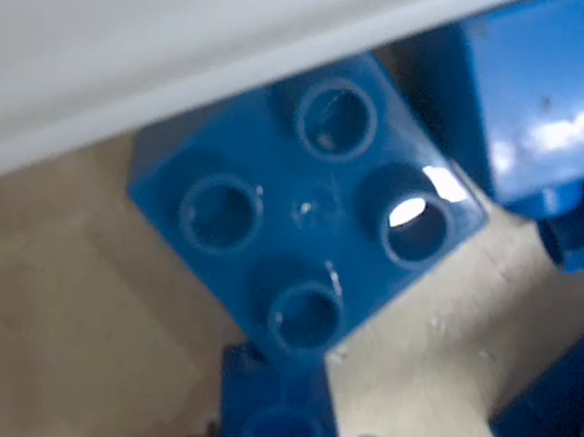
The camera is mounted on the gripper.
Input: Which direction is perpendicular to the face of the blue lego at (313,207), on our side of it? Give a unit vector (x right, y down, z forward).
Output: [0.09, 0.42, -0.90]
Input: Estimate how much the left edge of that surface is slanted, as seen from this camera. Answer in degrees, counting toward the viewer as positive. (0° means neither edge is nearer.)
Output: 8
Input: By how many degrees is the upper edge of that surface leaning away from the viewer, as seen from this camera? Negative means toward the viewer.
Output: -24
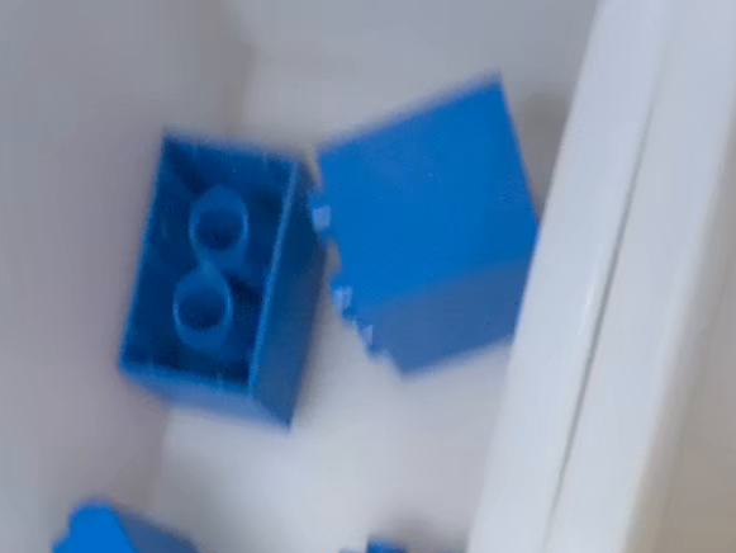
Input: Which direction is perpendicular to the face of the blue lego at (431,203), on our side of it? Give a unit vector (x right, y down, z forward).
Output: [-0.30, -0.43, -0.85]
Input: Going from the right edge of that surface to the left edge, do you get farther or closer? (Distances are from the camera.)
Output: farther
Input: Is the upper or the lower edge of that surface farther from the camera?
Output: the upper edge
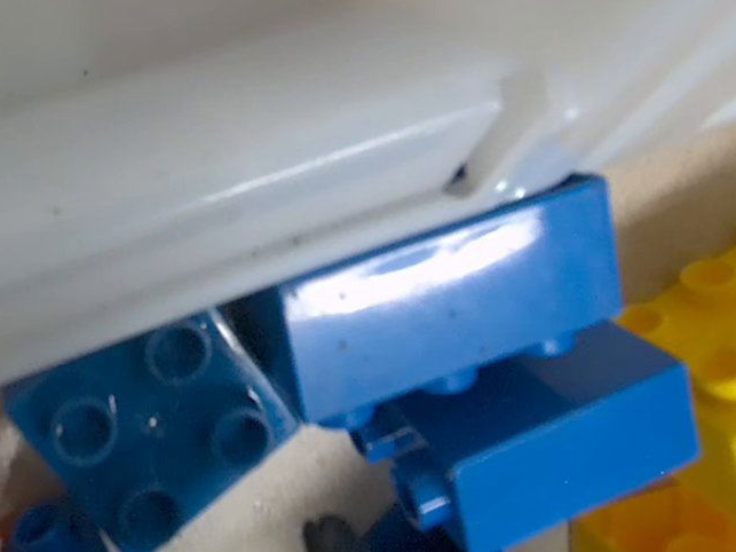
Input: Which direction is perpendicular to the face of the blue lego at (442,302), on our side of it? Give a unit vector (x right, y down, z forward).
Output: [0.44, 0.35, -0.83]
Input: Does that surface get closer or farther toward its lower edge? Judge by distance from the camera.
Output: farther
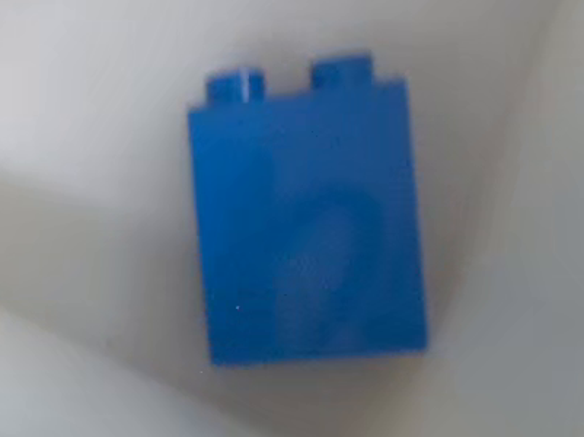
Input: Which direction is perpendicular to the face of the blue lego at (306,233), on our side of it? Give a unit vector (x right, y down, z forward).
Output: [0.16, 0.08, -0.98]
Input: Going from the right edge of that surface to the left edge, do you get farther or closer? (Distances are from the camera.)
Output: closer
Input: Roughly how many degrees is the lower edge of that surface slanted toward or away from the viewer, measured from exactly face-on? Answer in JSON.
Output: {"direction": "away", "degrees": 5}
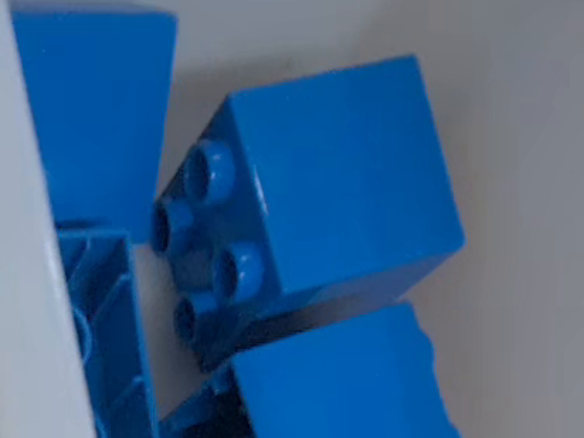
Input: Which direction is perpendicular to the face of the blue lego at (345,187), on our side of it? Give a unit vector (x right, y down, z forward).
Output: [0.46, -0.46, -0.76]
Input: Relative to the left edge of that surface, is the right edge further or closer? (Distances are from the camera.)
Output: further
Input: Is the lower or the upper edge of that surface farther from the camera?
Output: the upper edge
